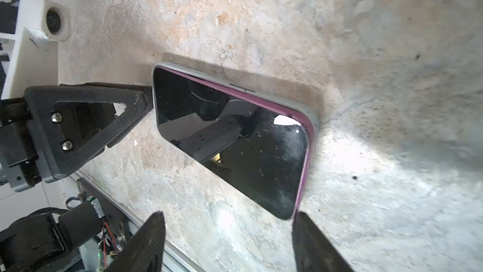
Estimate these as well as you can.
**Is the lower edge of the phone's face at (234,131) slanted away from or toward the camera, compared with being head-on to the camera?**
away from the camera

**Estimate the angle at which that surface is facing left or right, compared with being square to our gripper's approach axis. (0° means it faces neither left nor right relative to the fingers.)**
left by 41 degrees

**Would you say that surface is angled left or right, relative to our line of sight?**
left

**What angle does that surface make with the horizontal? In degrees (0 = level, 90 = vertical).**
2 degrees

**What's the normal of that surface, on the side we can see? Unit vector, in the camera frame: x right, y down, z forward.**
[-0.59, 0.36, -0.72]

